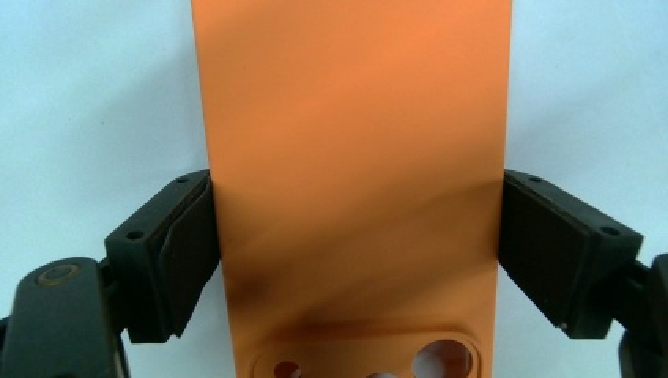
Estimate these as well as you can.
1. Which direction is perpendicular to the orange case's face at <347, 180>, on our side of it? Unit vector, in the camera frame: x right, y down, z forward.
x=0.02, y=0.21, z=-0.98
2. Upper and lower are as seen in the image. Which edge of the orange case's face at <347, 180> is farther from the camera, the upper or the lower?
Lower
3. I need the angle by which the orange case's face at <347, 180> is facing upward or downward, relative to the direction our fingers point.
7 deg up
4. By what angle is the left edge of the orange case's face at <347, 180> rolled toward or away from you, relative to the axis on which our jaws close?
1 deg toward
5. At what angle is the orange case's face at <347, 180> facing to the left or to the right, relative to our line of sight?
4 deg right
